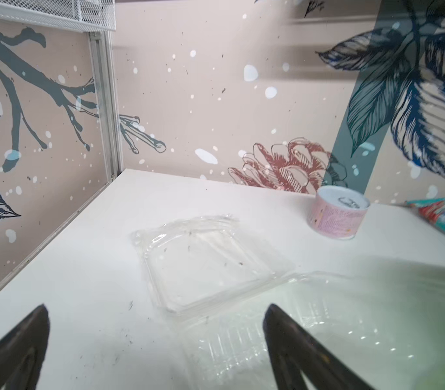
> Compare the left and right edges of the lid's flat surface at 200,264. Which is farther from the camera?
The right edge.
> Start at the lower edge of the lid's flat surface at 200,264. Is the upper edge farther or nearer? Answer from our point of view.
Farther.
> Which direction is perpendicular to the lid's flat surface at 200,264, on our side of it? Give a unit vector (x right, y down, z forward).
x=0.13, y=-0.86, z=-0.49
